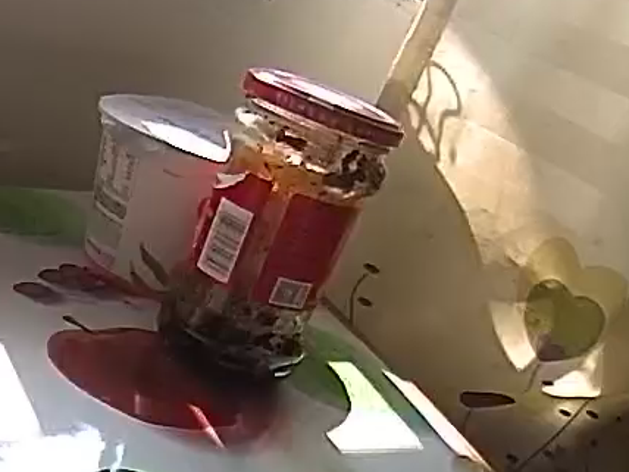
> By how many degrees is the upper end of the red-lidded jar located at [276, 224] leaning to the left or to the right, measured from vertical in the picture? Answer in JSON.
{"direction": "right", "degrees": 23}
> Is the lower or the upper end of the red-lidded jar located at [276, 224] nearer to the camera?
The upper end
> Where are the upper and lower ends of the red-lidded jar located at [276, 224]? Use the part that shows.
[335, 89] and [216, 363]
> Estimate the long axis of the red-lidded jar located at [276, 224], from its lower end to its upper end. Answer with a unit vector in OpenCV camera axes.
[0.40, -0.88, -0.25]
